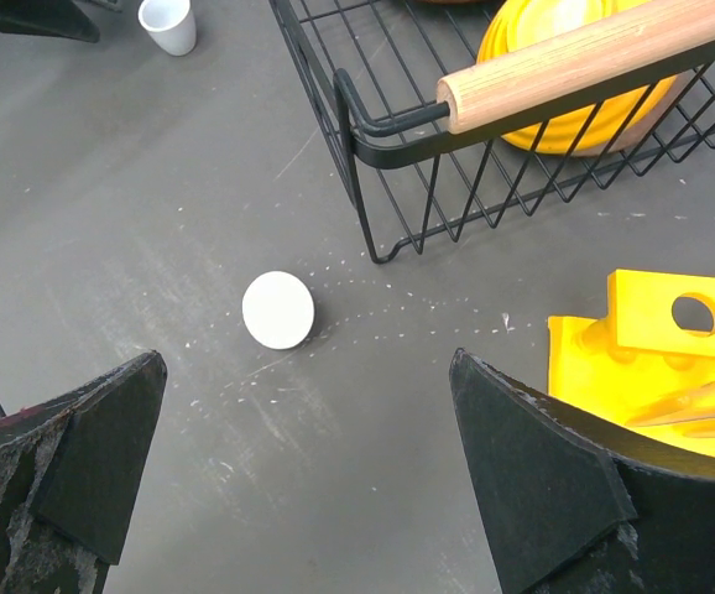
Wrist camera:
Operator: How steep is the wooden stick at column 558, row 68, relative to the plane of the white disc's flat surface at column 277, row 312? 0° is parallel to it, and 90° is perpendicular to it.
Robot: 17 deg
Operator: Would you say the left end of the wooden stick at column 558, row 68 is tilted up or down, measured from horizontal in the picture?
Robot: Down
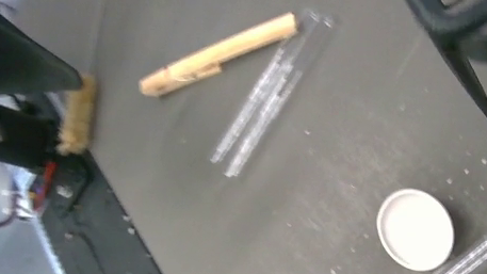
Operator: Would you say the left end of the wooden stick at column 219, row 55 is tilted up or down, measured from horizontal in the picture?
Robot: Down
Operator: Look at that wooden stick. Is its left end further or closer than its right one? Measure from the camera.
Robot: Further
